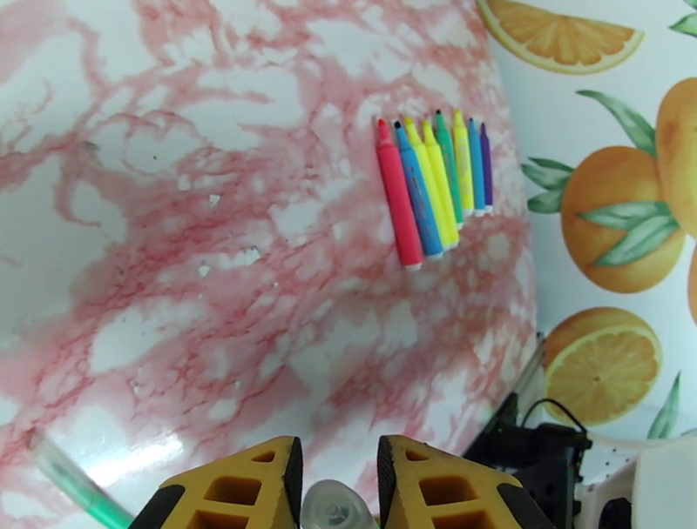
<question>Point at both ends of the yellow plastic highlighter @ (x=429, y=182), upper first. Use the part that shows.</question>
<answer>(x=408, y=117) and (x=448, y=248)</answer>
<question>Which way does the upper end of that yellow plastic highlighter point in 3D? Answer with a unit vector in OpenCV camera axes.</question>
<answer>x=-0.31, y=-0.92, z=-0.23</answer>
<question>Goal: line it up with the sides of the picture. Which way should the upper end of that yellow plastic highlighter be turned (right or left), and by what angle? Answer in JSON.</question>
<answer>{"turn": "right", "degrees": 17}</answer>
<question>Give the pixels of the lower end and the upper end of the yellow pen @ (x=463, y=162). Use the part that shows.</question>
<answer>(x=469, y=215) and (x=456, y=110)</answer>
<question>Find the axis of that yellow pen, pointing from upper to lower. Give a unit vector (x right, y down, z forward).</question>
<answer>x=0.04, y=1.00, z=-0.04</answer>
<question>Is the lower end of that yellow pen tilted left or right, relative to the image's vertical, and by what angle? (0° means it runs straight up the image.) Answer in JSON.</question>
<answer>{"direction": "right", "degrees": 7}</answer>
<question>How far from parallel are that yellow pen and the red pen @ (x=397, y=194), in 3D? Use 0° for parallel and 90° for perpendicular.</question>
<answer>19 degrees</answer>
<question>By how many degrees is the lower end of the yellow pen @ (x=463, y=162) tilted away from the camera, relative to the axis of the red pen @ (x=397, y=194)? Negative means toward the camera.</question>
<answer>-18</answer>
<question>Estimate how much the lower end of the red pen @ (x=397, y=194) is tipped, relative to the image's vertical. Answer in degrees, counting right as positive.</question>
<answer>12</answer>
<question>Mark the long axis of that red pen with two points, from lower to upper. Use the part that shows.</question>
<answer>(x=412, y=270) and (x=380, y=119)</answer>
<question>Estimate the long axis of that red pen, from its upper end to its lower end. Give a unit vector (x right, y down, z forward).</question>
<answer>x=0.22, y=0.95, z=0.24</answer>
